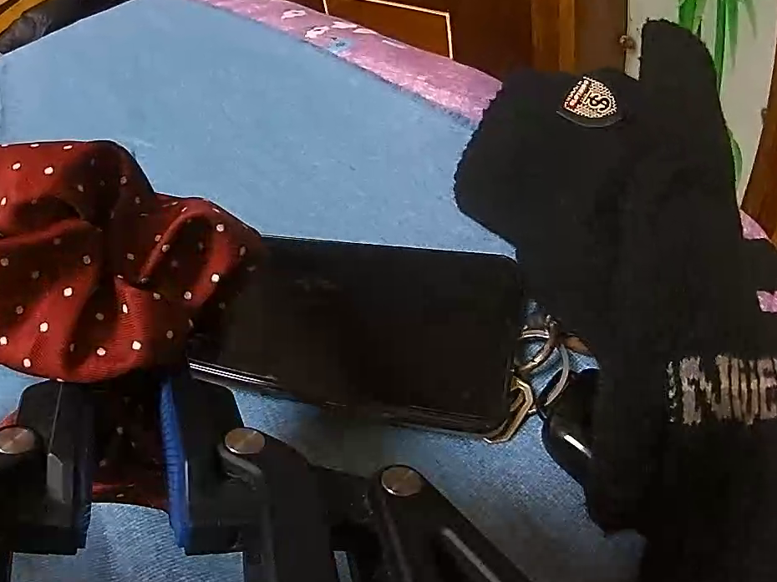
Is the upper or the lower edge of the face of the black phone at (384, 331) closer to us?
lower
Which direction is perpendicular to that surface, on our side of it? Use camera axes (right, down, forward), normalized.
[-0.03, -0.65, -0.76]
